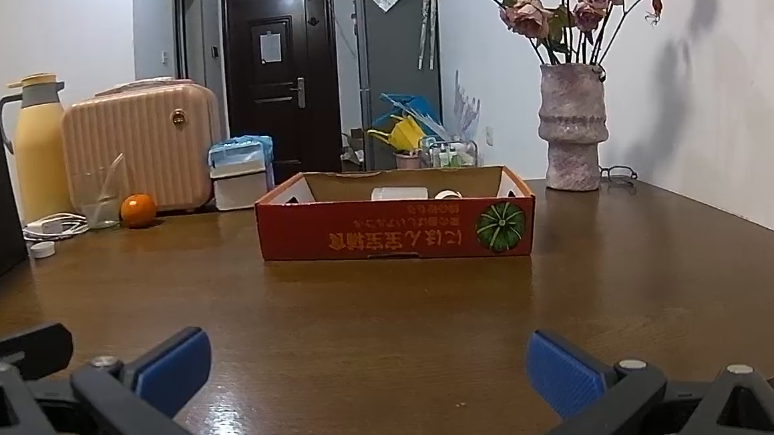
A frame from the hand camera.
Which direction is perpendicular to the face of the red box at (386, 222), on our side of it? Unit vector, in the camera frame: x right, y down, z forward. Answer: (-0.08, 0.28, -0.96)
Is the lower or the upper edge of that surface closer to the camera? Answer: upper
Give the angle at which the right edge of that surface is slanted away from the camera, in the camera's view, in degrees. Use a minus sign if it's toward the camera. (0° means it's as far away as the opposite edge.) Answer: -5
